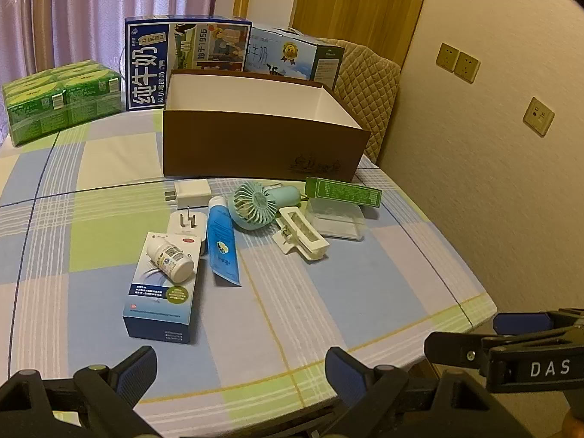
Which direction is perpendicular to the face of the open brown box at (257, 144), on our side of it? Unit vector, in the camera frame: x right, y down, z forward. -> [0.23, 0.67, -0.70]
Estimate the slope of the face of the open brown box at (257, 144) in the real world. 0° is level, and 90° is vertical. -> 89 degrees.
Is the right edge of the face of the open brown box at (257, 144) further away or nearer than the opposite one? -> Further away.
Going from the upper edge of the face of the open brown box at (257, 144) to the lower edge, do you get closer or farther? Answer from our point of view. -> Farther.
